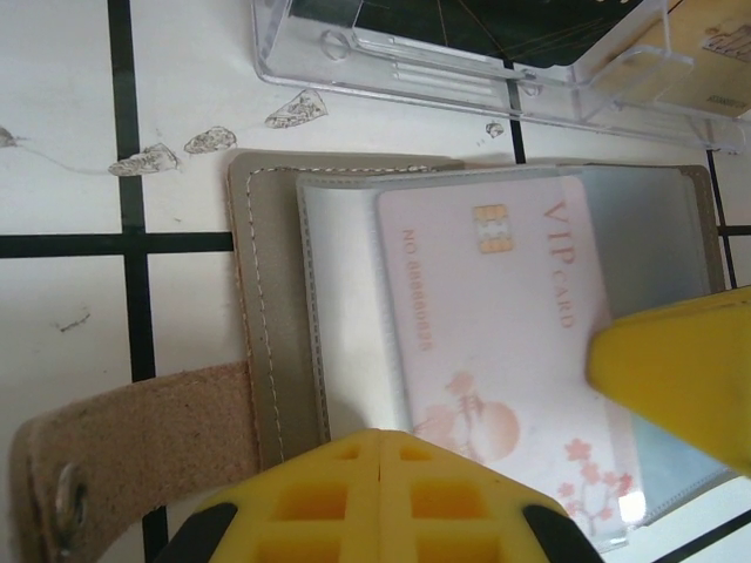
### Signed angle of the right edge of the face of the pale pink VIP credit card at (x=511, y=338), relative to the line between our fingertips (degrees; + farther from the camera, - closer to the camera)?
22

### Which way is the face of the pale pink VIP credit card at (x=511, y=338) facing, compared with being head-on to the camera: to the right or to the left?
to the right

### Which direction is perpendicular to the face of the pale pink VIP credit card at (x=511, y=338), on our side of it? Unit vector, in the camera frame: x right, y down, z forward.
x=0.37, y=-0.16, z=-0.91

